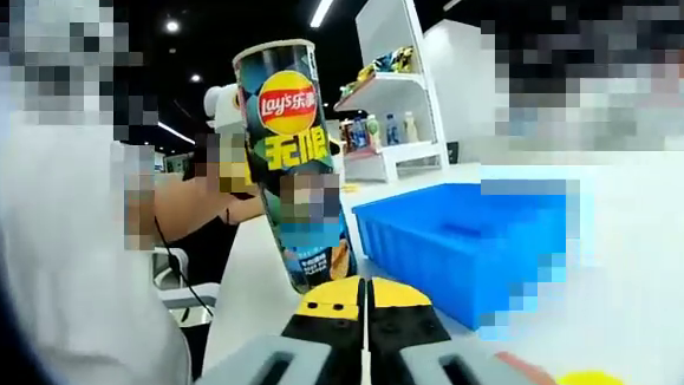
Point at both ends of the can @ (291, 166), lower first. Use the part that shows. (321, 288) and (274, 41)
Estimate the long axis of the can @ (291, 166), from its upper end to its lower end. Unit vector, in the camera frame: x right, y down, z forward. x=0.15, y=0.93, z=0.32
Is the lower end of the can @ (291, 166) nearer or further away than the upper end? Further away
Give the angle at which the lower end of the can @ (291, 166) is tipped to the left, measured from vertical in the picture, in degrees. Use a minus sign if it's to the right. -11
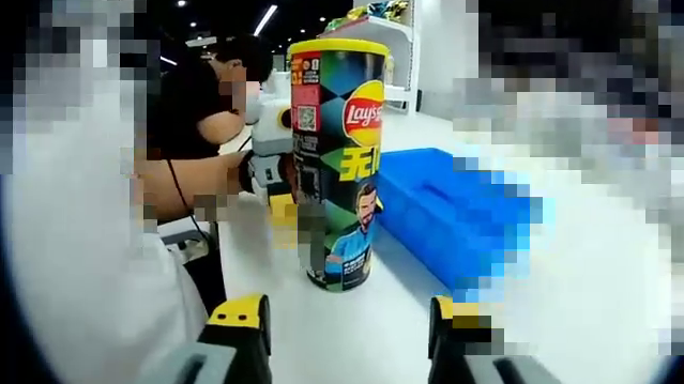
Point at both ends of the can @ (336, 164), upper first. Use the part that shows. (337, 38) and (338, 291)
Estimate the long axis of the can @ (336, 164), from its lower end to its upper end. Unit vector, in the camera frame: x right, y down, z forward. x=0.00, y=-0.88, z=-0.47
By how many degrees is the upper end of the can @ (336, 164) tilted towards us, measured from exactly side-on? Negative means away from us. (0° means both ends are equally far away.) 30
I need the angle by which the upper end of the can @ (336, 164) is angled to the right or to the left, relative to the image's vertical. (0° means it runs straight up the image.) 0°
